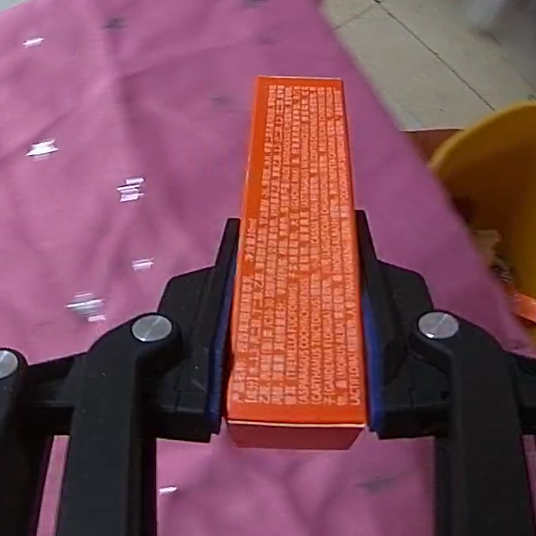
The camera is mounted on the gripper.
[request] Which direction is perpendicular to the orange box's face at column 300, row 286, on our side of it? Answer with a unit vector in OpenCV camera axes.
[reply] (-0.03, -0.51, -0.86)
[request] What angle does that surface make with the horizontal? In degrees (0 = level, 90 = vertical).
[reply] 19 degrees.
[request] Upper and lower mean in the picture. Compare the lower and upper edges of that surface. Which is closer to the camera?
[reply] The lower edge.
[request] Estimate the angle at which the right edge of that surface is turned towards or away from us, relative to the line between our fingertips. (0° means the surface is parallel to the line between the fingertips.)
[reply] 0 degrees.
